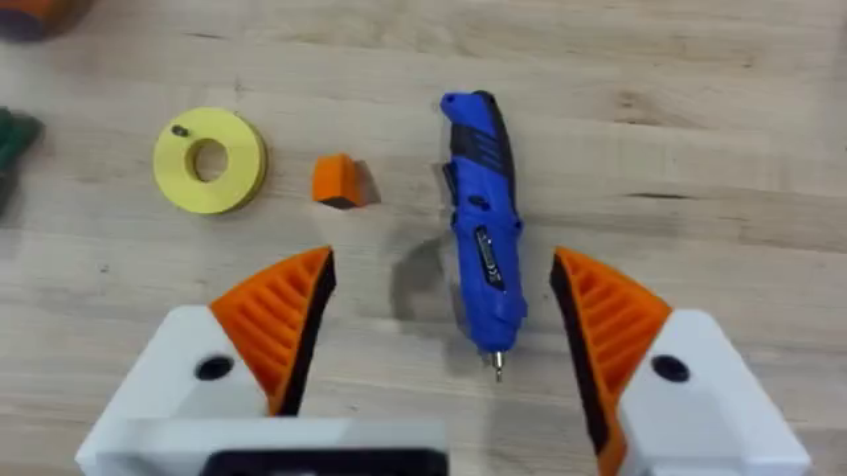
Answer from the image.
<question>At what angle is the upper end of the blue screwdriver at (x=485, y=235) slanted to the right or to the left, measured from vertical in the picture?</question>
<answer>Left by 4 deg.</answer>
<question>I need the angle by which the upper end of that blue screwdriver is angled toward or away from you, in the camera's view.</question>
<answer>Away by 3 deg.</answer>
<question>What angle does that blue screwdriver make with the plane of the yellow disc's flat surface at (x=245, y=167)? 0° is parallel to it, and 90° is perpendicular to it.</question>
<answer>2 deg.</answer>
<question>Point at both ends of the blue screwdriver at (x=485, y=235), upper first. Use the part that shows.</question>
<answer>(x=474, y=89) and (x=497, y=381)</answer>
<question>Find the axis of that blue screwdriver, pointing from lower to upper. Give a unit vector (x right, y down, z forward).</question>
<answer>x=-0.07, y=-1.00, z=0.05</answer>
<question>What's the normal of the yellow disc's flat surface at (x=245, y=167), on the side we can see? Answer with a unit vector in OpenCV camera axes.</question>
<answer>x=-0.04, y=-0.01, z=-1.00</answer>
